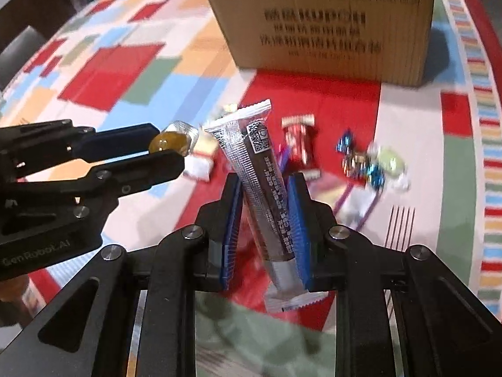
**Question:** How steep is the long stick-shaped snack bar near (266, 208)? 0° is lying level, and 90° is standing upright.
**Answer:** 39°

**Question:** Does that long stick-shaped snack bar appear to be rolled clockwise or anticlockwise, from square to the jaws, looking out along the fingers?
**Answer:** anticlockwise

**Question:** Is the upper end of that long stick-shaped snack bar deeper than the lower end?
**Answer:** no

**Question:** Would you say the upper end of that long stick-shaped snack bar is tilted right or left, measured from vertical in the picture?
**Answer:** left

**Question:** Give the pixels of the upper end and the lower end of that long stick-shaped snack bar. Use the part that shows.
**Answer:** (238, 106) and (295, 308)

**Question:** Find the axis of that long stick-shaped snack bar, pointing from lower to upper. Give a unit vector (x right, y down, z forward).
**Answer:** x=-0.26, y=-0.95, z=-0.19

